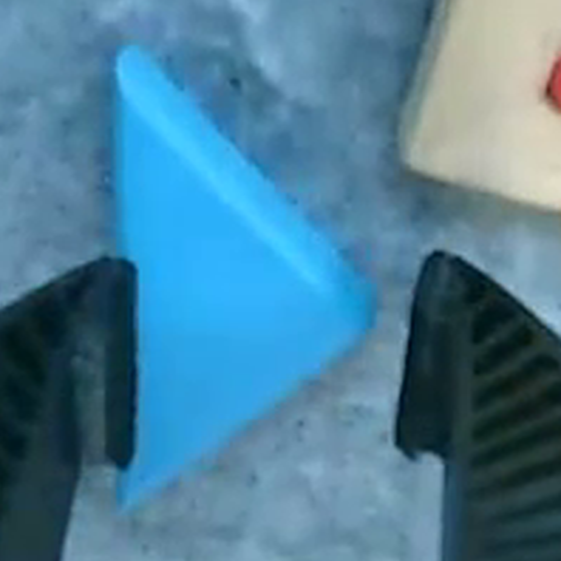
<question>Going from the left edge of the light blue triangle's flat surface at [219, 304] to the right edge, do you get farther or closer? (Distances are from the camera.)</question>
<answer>closer</answer>
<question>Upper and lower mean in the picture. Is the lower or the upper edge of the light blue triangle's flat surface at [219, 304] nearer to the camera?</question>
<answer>the upper edge</answer>
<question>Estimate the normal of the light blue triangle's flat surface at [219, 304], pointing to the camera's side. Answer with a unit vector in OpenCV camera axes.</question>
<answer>(-0.11, 0.49, -0.86)</answer>
